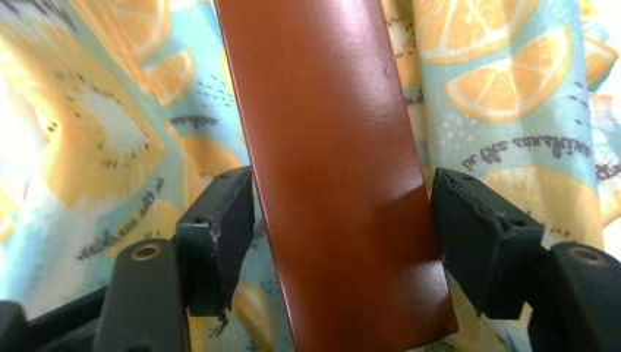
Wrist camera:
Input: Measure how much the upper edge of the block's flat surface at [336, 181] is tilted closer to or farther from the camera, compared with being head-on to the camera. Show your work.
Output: Normal (right, down, forward): (0.05, -0.01, -1.00)
Result: 0 deg
